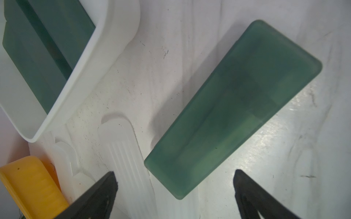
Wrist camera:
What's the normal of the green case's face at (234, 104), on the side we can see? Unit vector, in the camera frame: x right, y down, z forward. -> (-0.29, 0.21, -0.93)
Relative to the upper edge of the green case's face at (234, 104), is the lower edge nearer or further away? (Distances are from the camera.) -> further away
